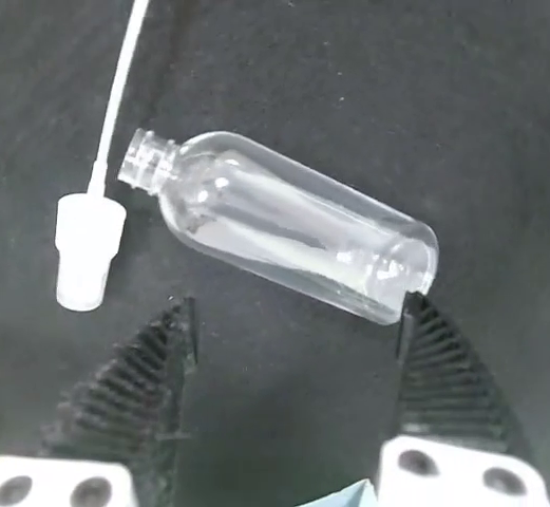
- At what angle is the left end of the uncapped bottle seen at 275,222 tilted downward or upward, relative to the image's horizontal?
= up by 25°
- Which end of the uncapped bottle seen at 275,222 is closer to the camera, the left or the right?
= left
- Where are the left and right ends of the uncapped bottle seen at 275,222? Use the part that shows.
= 126,151 and 427,293
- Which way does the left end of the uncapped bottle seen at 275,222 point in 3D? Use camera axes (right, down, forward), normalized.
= x=-0.86, y=-0.39, z=-0.33
